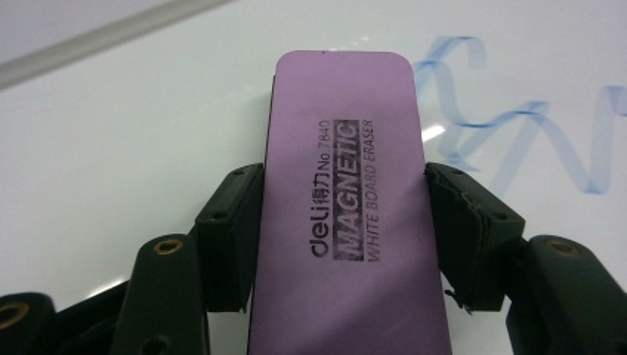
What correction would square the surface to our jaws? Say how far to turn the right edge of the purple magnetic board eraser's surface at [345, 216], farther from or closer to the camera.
0 degrees

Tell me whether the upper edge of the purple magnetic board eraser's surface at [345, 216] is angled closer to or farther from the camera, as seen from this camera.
Farther from the camera

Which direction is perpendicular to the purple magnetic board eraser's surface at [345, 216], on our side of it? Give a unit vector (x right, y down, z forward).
[-0.01, -0.37, -0.93]

